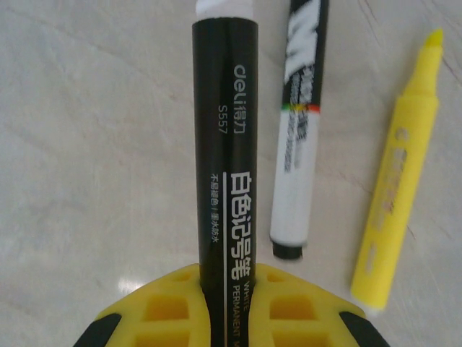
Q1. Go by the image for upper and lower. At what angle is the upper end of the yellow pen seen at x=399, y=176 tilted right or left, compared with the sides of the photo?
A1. 14° right

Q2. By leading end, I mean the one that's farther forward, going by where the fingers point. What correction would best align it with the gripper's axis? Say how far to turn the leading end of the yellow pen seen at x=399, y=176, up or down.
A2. Turn it 73° down

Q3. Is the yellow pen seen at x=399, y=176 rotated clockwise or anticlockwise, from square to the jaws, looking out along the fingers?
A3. Clockwise

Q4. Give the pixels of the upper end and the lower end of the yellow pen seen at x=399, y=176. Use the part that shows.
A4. x=435, y=29 and x=365, y=308

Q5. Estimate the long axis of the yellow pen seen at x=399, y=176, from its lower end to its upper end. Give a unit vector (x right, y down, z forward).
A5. (0.15, -0.98, -0.15)

